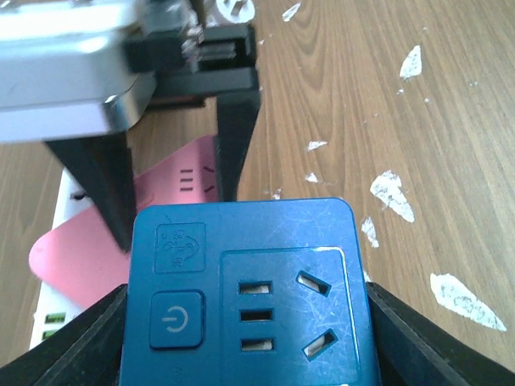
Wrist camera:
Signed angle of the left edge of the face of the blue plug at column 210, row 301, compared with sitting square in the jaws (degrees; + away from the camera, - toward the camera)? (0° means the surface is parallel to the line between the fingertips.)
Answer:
0
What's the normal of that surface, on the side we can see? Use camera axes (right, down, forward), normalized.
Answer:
x=0.01, y=-0.38, z=-0.93
